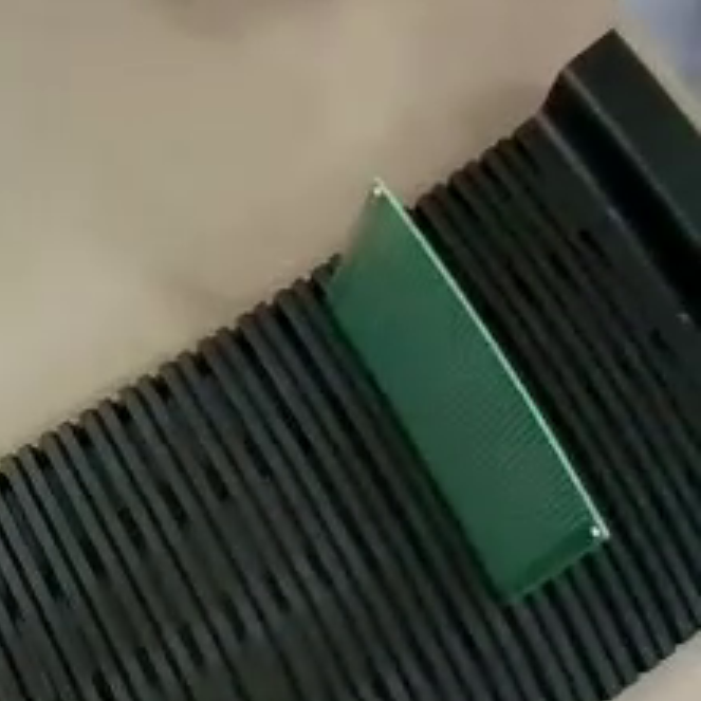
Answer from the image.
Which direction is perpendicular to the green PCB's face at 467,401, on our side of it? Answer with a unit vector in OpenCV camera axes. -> [-0.81, 0.43, -0.40]
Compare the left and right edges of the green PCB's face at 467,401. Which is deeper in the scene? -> left
